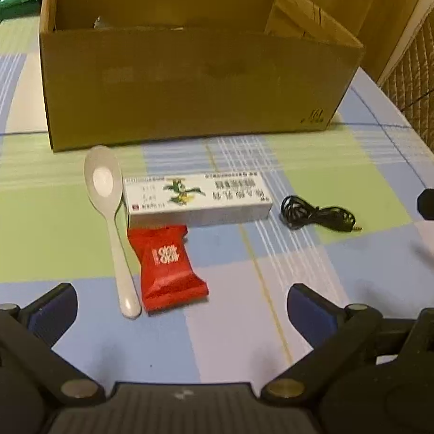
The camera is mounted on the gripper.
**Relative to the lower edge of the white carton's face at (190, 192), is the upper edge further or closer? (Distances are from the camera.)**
Further.

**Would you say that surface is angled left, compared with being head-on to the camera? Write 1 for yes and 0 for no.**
0

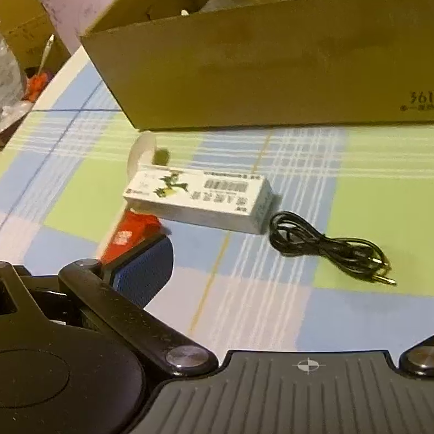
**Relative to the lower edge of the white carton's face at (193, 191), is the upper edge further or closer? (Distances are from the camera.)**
Further.

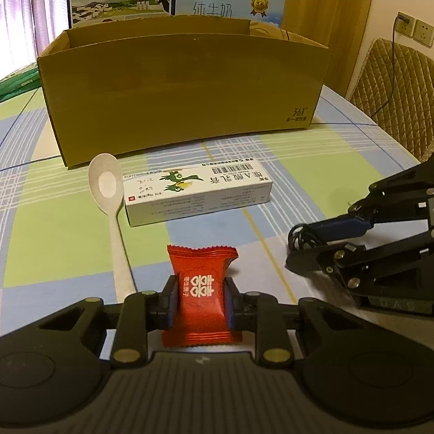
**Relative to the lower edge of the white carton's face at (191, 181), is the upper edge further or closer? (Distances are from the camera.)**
Further.

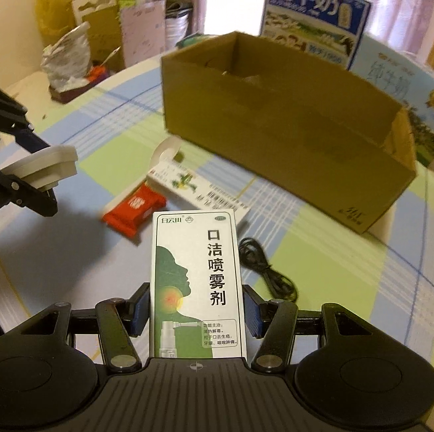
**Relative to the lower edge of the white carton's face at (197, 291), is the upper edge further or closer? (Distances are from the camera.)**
Further.

